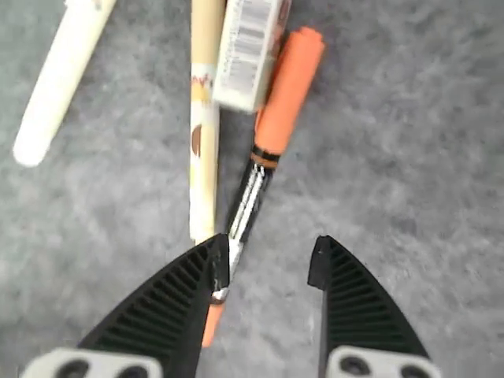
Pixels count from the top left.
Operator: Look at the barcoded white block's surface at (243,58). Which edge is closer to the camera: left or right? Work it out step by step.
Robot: Normal (right, down, forward): (-0.13, 0.38, -0.92)
Result: the right edge
